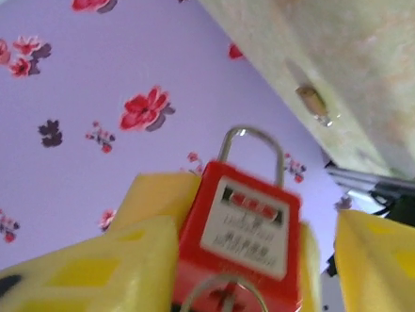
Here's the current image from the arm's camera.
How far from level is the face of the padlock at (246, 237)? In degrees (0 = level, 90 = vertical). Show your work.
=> Normal (right, down, forward): (0.33, -0.68, -0.65)
Up: (-0.76, 0.65, 0.00)
Result: 46 degrees.
